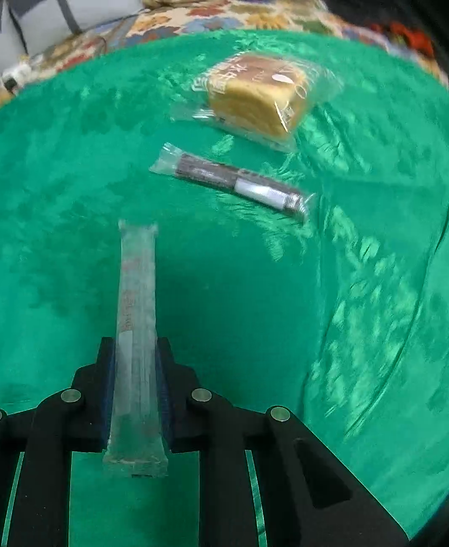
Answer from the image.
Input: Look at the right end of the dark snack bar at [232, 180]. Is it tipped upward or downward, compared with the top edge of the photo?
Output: downward
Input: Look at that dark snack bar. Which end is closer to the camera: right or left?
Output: the right end
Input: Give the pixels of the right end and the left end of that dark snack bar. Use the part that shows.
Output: [309, 210] and [152, 157]
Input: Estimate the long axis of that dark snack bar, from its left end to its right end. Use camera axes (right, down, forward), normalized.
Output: (0.86, 0.44, -0.26)
